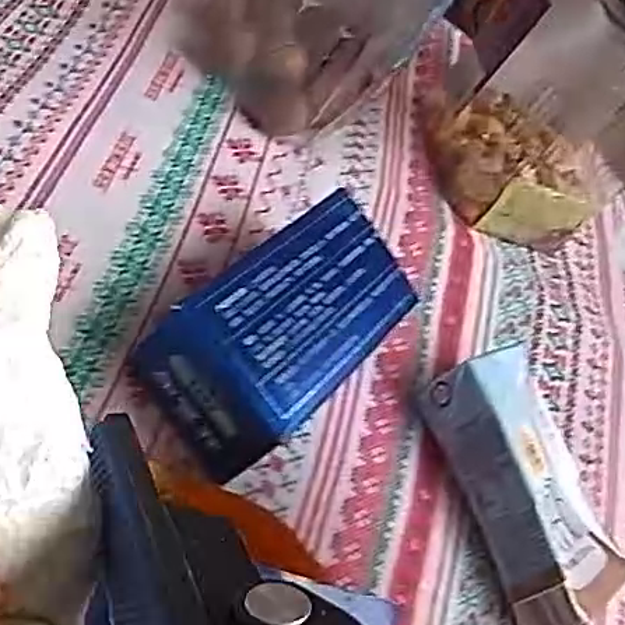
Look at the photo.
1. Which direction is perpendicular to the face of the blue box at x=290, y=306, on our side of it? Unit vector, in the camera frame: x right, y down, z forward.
(0.56, -0.48, -0.68)
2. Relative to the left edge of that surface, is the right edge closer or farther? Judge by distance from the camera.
farther
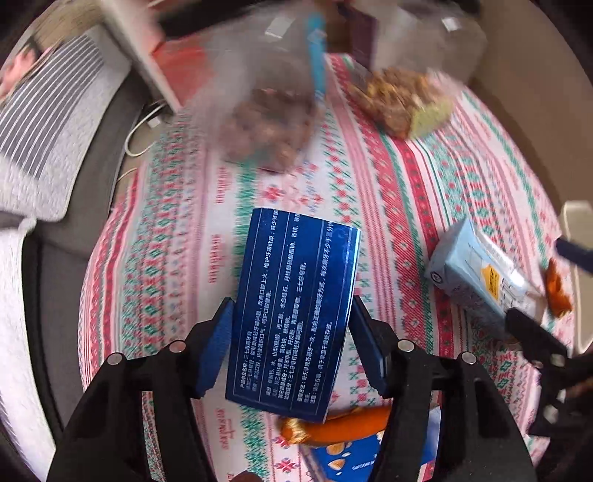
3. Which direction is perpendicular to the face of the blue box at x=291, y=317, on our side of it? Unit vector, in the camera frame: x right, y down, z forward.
(-0.13, -0.17, -0.98)
